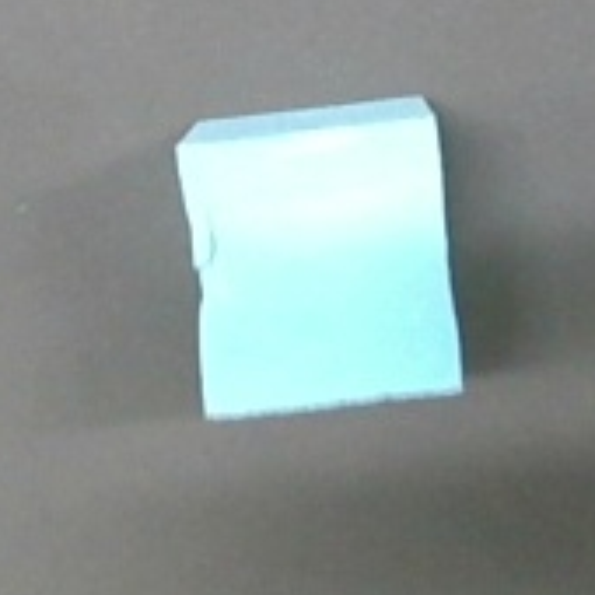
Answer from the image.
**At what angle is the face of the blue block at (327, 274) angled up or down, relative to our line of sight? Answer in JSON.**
{"direction": "down", "degrees": 8}

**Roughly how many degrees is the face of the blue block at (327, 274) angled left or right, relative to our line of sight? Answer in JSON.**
{"direction": "none", "degrees": 0}

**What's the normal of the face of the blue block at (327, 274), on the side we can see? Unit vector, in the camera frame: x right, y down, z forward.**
(-0.03, 0.15, -0.99)

